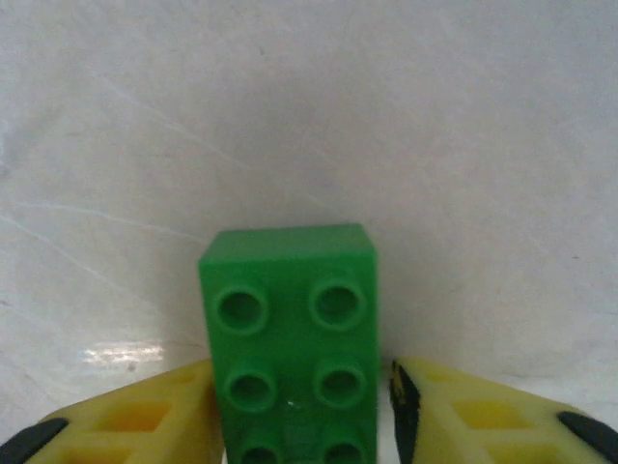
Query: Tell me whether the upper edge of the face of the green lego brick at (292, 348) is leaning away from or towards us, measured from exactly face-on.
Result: towards
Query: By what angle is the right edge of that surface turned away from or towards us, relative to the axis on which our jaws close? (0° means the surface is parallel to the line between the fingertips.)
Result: away by 2°
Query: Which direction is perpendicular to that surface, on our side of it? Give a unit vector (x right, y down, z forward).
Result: (0.04, 0.25, -0.97)
